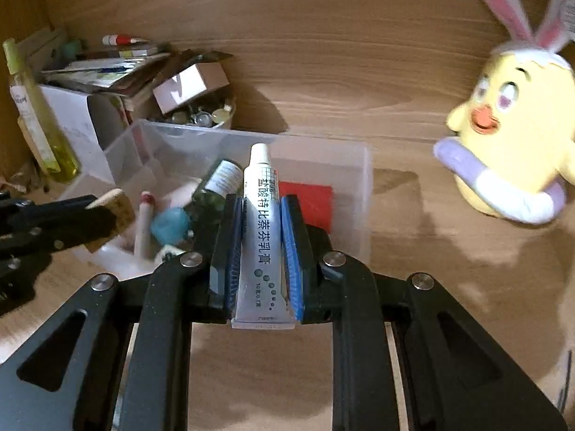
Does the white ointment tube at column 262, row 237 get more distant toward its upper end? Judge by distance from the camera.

Yes

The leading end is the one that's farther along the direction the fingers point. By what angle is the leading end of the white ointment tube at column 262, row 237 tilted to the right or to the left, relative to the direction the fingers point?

0 deg

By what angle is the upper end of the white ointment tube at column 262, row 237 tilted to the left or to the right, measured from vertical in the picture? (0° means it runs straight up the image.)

0 deg

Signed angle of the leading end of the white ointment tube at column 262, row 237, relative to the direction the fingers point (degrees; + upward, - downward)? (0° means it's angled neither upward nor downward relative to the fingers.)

28

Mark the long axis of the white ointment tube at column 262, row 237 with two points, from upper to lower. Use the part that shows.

column 261, row 143 and column 263, row 330

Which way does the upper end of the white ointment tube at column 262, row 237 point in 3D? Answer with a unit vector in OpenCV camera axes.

[-0.06, -0.86, 0.51]

